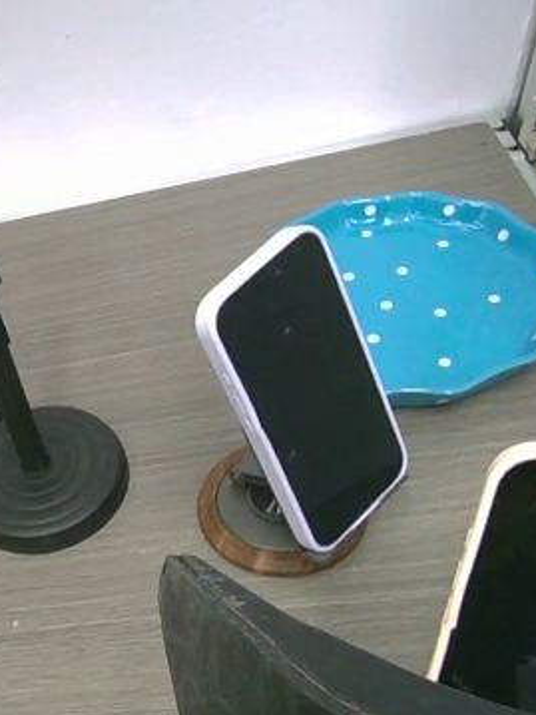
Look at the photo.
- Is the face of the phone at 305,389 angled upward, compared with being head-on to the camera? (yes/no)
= No
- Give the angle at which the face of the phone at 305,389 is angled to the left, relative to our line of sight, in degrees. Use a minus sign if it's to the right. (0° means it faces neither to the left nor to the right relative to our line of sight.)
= -48
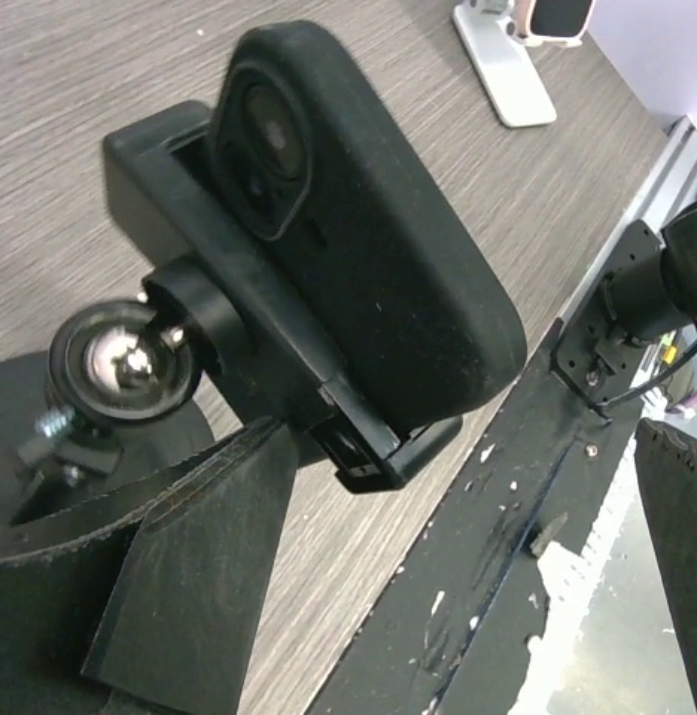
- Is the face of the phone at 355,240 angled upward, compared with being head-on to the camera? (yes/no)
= No
